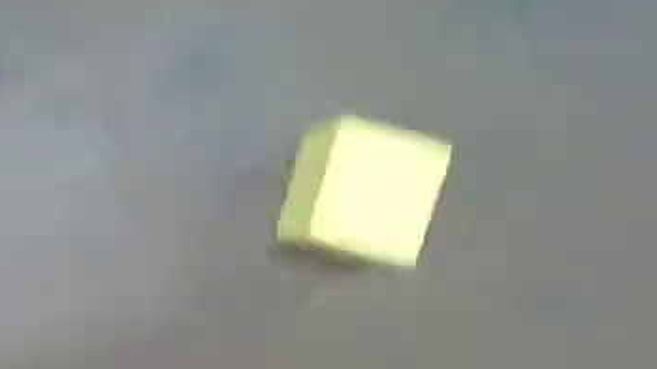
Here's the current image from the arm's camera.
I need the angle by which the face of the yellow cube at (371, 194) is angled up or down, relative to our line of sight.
up by 2 deg
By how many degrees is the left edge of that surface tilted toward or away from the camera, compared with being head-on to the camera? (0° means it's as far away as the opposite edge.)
toward by 23 deg
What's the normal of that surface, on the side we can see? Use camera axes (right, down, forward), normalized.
(0.34, -0.05, -0.94)
